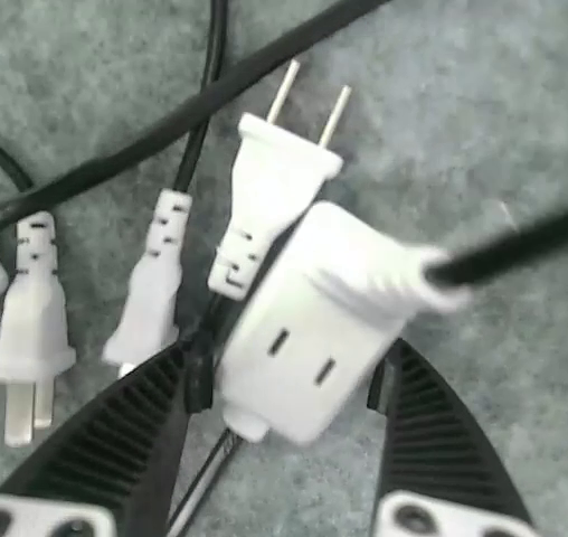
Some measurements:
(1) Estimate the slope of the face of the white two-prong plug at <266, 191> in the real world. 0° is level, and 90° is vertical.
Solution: 2 degrees.
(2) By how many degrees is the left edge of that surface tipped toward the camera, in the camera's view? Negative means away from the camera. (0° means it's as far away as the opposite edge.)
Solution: -3
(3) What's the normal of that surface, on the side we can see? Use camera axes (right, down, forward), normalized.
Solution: (-0.02, 0.16, -0.99)
